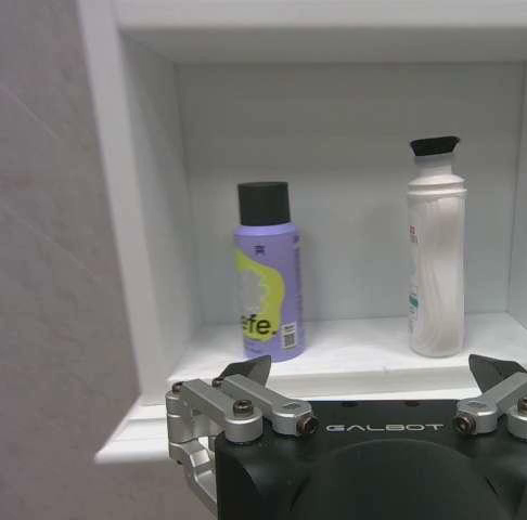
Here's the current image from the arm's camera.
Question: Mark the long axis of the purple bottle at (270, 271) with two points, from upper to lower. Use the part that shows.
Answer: (263, 182) and (277, 361)

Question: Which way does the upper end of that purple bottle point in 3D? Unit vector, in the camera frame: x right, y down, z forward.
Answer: x=-0.08, y=-0.98, z=-0.16

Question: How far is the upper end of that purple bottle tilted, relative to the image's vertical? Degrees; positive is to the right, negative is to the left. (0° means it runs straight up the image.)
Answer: -4

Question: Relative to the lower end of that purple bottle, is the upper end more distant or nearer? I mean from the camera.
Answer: nearer

